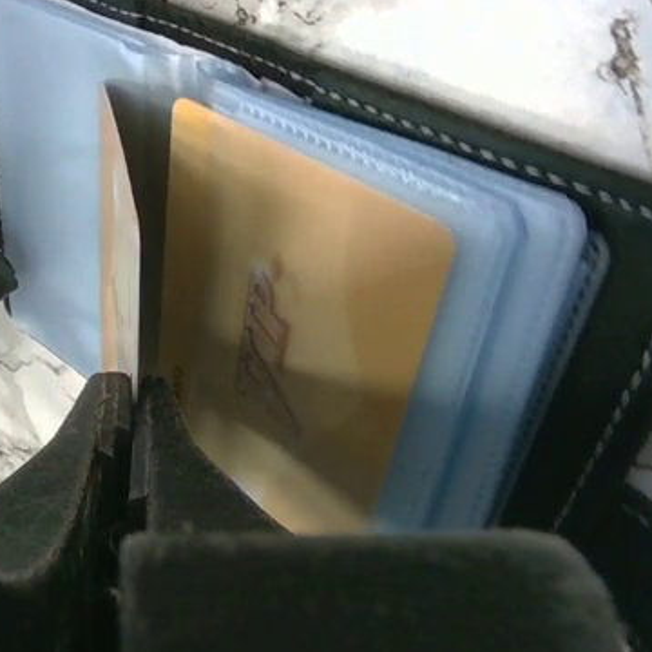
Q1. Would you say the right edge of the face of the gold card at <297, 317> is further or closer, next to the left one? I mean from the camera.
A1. Closer.

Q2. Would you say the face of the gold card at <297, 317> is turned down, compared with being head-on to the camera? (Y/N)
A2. Y

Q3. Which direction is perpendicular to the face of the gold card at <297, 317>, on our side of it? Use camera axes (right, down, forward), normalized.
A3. (-0.64, 0.36, -0.68)

